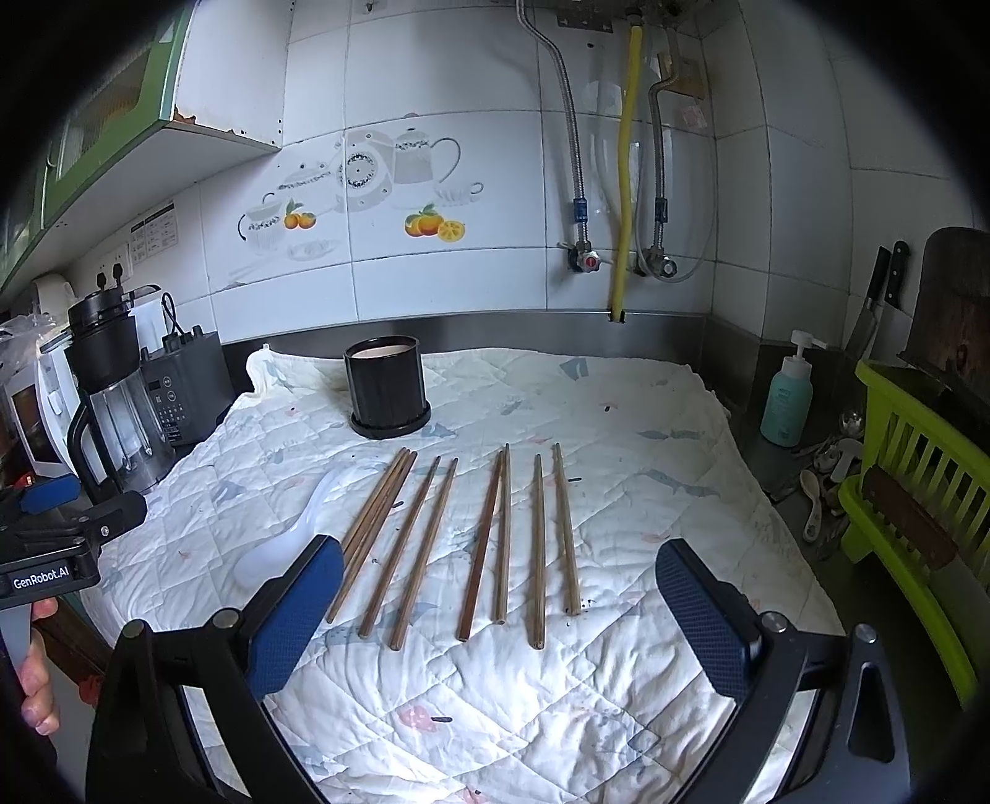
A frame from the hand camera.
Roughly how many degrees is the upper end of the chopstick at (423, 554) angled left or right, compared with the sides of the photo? 18 degrees right.
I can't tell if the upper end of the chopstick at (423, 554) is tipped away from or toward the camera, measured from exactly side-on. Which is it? Away.
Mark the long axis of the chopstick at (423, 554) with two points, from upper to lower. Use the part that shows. (456, 457) and (393, 649)
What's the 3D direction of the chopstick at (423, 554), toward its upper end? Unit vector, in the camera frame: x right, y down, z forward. x=0.10, y=-0.42, z=0.90
